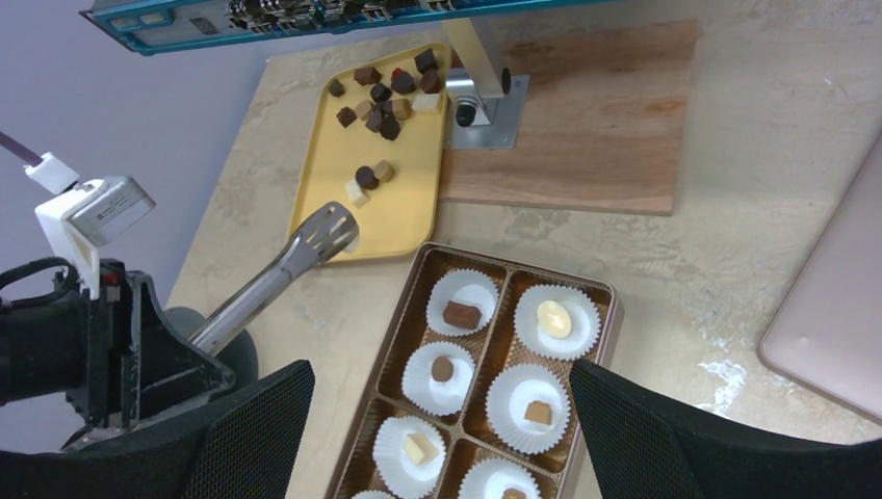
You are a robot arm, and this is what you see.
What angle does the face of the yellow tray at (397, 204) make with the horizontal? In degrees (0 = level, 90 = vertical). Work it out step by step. Normal (right, down, forward): (-0.45, -0.34, -0.82)
Up: (-0.41, -0.34, -0.85)
Result: 3 degrees
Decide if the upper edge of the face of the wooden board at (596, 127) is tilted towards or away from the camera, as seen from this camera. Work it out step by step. Normal (right, down, forward): (-0.44, -0.35, -0.83)
Result: Away
